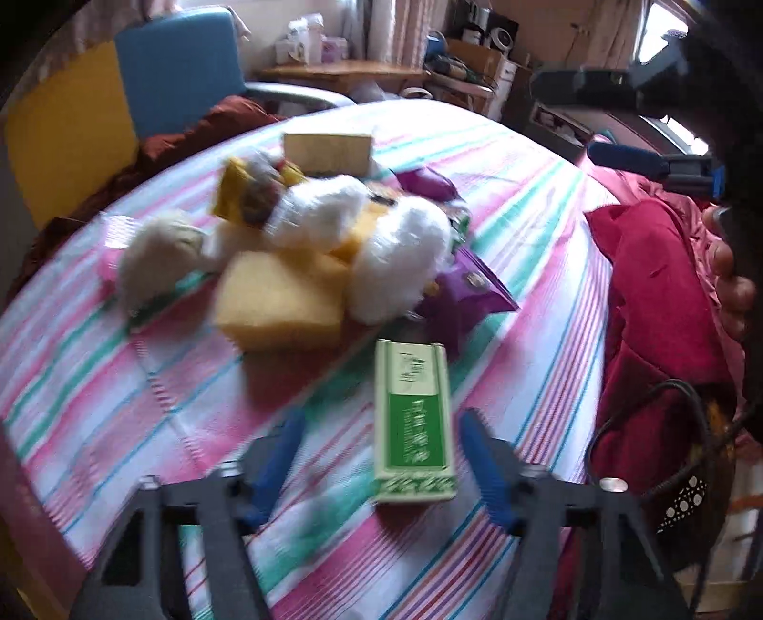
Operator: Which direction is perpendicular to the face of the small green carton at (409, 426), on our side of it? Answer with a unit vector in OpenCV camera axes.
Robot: (0.07, -0.61, -0.79)
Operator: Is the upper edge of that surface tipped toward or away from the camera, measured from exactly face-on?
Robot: Away from the camera.
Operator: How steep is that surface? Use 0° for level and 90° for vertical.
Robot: 3°.
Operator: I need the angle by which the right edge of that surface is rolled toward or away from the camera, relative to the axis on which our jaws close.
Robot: Away from the camera by 3°.
